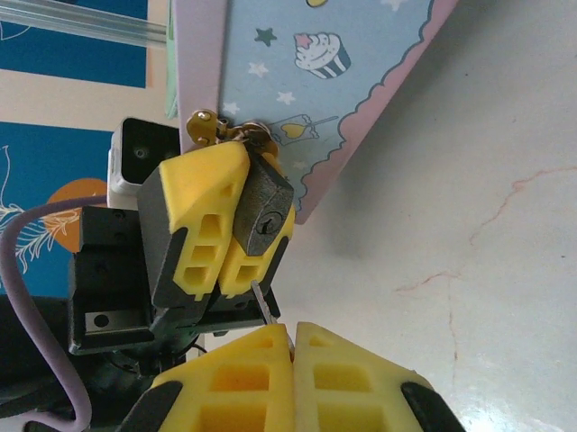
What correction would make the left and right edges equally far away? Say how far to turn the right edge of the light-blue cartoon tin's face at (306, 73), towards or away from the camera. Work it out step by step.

Normal (right, down, forward): x=-0.06, y=0.87, z=-0.49
Result: Turn it away from the camera by 2 degrees

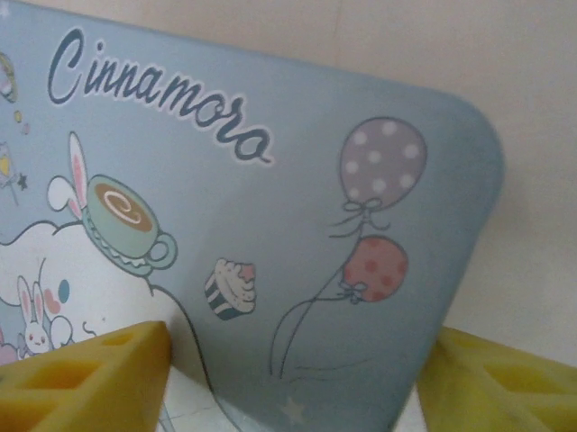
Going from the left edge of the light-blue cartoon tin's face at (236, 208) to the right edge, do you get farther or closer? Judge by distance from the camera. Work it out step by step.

Normal (right, down, forward): x=-0.44, y=0.08, z=-0.89
Result: Closer

